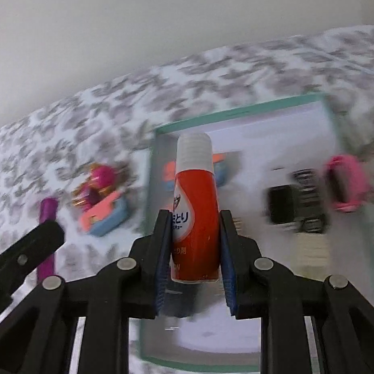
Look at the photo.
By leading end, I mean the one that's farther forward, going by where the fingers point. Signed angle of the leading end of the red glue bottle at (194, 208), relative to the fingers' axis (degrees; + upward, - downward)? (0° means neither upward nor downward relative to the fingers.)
48
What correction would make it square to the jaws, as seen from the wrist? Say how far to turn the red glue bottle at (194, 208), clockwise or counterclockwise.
Turn it CW by 1°.
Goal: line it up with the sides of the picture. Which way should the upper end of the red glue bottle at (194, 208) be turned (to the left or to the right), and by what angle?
Turn it right by 1°.
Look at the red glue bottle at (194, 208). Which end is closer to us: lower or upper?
Lower.
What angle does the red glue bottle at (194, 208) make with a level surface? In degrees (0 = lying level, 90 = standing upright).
7°.
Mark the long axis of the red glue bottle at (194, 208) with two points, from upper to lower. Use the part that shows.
(193, 133) and (195, 282)
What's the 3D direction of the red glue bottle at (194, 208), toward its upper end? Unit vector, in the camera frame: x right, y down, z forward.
x=0.00, y=-0.94, z=0.33
